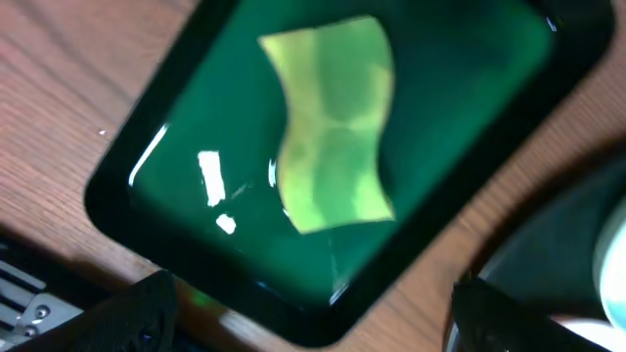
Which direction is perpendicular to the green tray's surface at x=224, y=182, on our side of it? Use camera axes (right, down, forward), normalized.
(0.03, 0.27, -0.96)

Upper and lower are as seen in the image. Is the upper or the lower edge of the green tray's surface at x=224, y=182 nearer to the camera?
The upper edge.

